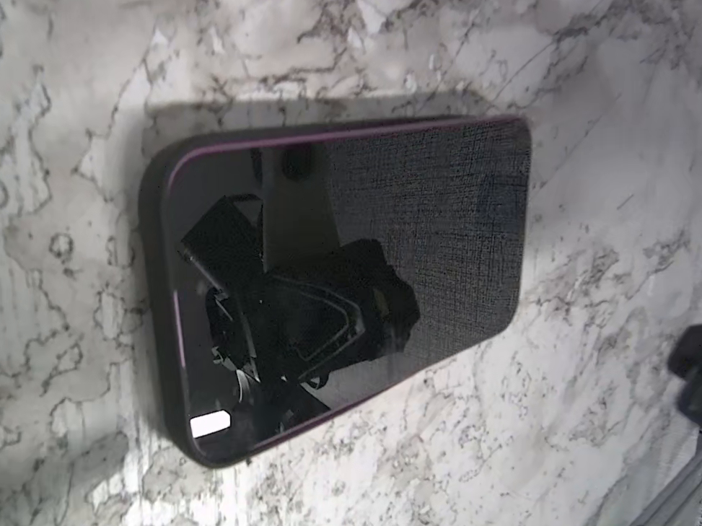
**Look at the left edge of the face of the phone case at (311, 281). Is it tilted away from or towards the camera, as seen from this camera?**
Towards.

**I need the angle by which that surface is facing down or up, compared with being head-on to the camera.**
Down by 8 deg.

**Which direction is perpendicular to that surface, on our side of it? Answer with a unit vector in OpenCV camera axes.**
(0.77, 0.08, -0.63)

